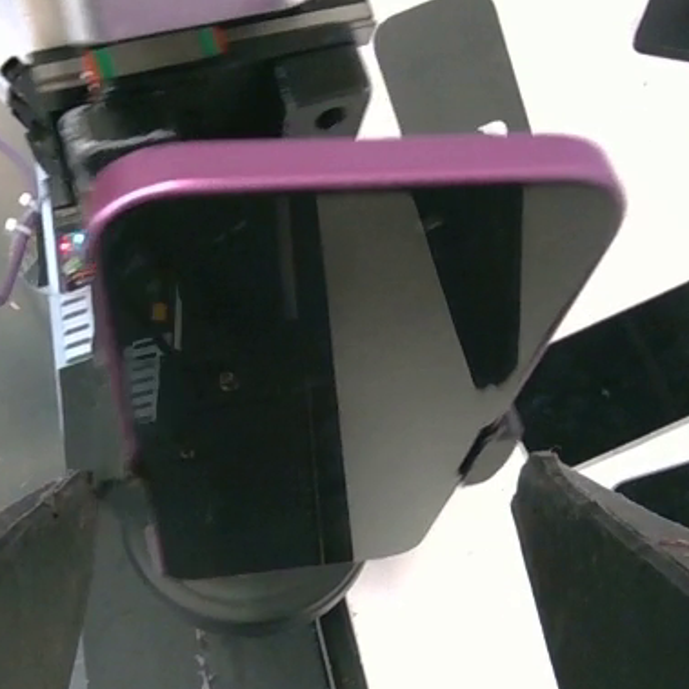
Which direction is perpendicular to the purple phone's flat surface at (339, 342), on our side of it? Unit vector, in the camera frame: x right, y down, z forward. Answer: (0.18, 0.81, -0.56)
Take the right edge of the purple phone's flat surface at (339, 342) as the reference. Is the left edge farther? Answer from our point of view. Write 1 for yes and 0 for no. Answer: 0
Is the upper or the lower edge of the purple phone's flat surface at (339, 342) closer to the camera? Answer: upper
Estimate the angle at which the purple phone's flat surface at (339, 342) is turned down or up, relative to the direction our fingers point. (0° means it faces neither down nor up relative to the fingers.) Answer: 7 deg down
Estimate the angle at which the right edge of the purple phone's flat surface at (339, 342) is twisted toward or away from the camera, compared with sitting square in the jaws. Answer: 9 deg away
